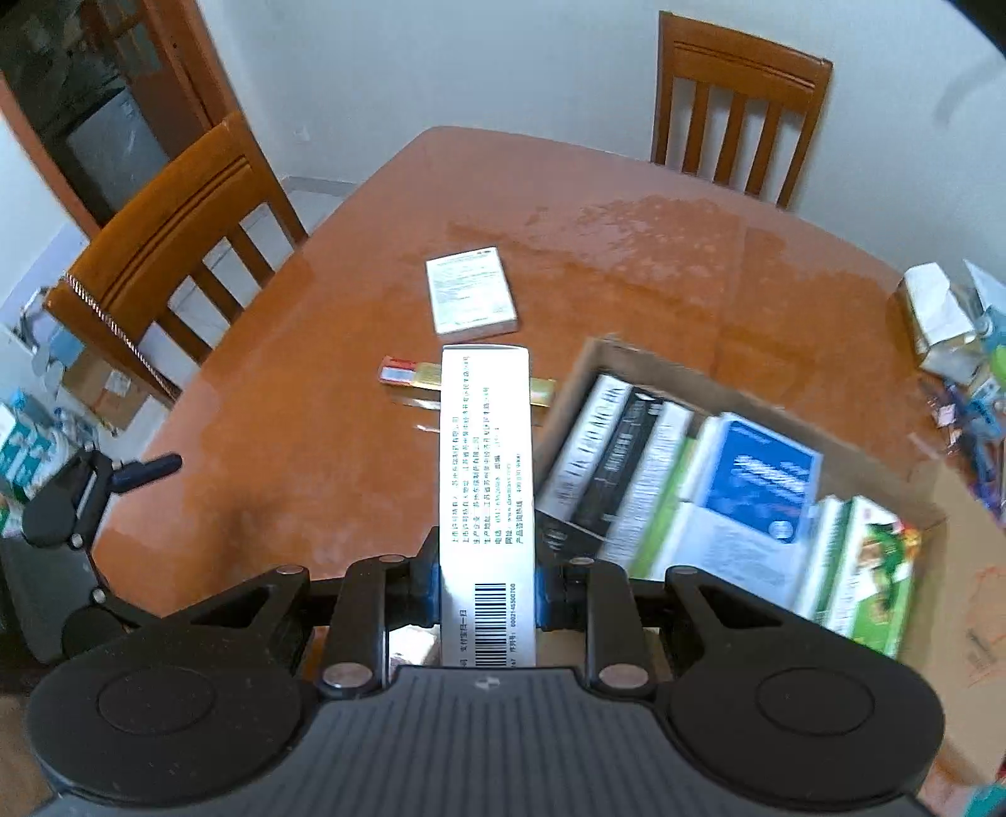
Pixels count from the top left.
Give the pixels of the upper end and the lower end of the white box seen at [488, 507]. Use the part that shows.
[483, 345] and [494, 668]
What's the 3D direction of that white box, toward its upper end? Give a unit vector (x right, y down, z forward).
[-0.04, -0.98, 0.18]
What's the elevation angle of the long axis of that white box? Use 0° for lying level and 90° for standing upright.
19°
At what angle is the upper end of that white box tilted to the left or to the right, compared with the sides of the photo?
left by 2°
